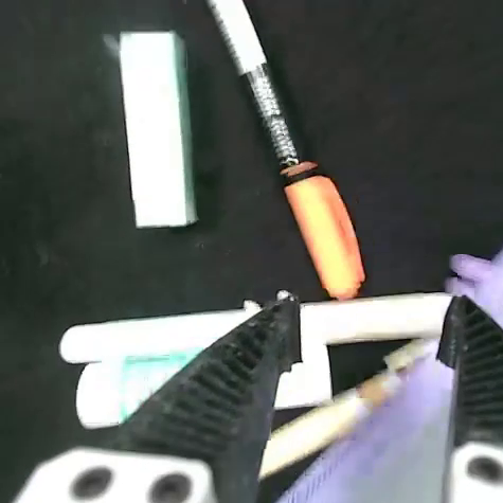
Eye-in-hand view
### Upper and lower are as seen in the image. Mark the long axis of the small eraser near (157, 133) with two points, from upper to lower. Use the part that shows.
(152, 31) and (161, 227)

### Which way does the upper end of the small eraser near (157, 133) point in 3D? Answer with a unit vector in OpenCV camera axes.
x=-0.05, y=-1.00, z=0.02

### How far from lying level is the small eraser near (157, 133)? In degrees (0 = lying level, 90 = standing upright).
3°

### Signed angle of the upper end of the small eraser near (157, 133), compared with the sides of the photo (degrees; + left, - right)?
3

